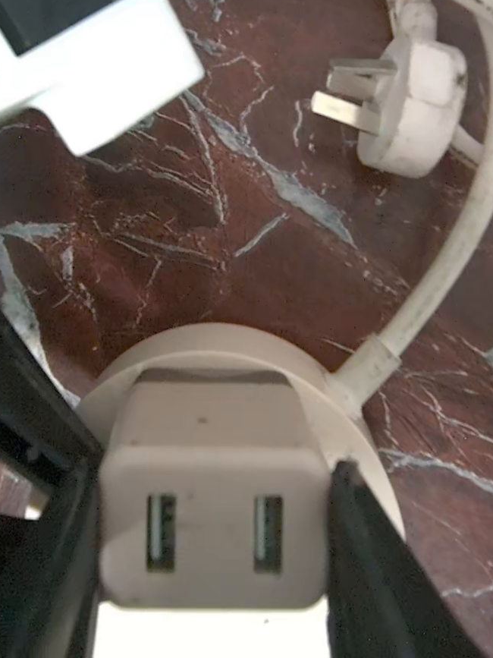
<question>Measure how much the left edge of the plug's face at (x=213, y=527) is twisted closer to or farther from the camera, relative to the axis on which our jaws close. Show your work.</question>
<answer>Normal (right, down, forward): x=0.06, y=0.11, z=-0.99
Line between the fingertips: x=1.00, y=0.00, z=0.07
Result: 0 degrees</answer>
